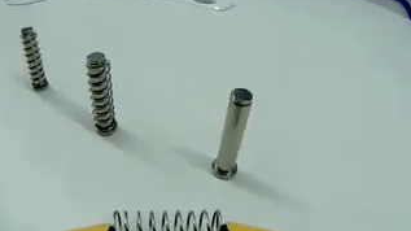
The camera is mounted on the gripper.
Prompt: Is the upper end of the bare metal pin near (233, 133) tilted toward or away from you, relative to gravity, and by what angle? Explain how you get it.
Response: Ends: upper (243, 88); lower (220, 178)
Axis, lower to upper (right, down, forward): x=0.11, y=-0.76, z=-0.64
Up: x=0.11, y=-0.77, z=-0.63
Result: Toward by 1 deg

